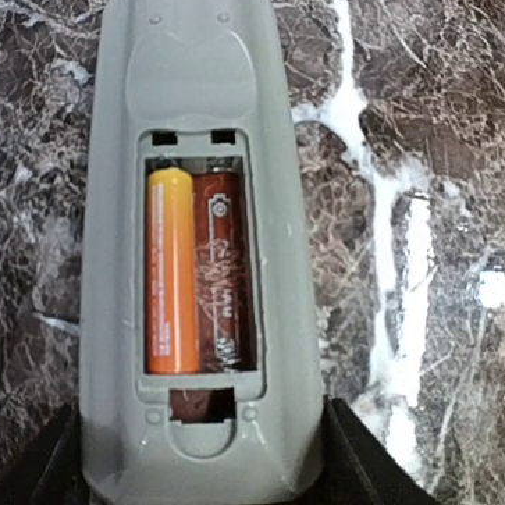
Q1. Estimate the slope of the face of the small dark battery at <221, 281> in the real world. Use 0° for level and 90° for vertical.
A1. 6 deg

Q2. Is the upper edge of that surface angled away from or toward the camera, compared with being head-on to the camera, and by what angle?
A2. Away by 17 deg

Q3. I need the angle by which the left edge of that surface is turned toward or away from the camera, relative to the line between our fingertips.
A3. 0 deg

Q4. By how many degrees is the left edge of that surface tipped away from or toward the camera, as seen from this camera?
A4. Toward by 2 deg

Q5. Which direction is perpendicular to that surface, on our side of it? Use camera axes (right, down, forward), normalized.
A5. x=0.10, y=-0.34, z=-0.93

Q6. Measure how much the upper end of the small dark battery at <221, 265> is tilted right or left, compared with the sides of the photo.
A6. Left by 3 deg

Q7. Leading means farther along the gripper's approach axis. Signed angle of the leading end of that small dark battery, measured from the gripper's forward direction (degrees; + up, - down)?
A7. 36

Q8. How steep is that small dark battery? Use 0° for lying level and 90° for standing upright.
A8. 5 deg

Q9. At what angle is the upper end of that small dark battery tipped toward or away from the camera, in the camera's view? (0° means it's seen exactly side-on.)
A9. Away by 20 deg

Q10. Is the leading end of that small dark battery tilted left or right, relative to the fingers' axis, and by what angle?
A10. Left by 1 deg

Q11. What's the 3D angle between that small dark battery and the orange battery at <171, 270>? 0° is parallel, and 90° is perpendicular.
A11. 3 deg

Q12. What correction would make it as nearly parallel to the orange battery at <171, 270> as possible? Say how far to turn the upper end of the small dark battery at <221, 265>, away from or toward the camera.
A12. Turn it toward the camera by 3 deg

